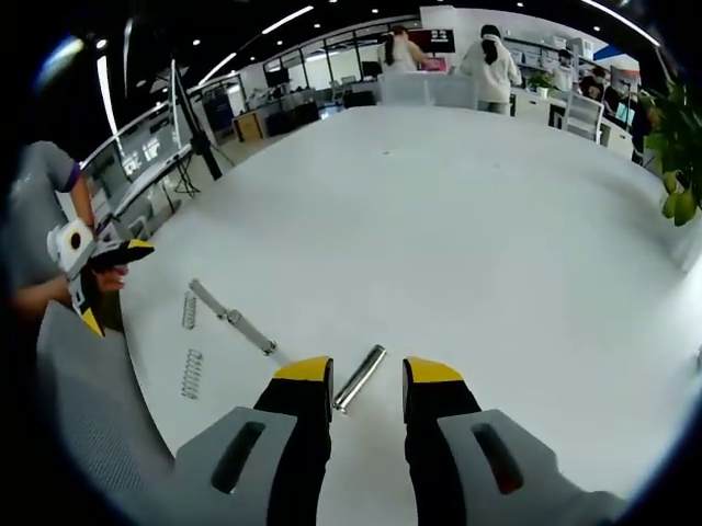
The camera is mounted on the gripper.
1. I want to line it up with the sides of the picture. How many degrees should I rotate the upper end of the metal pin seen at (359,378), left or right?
Turn it 37° left.
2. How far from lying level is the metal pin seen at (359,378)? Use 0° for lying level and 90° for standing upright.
5°.
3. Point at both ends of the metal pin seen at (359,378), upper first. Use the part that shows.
(382,346) and (335,409)
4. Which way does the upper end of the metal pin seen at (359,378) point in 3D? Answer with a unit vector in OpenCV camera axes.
x=0.60, y=-0.71, z=0.38
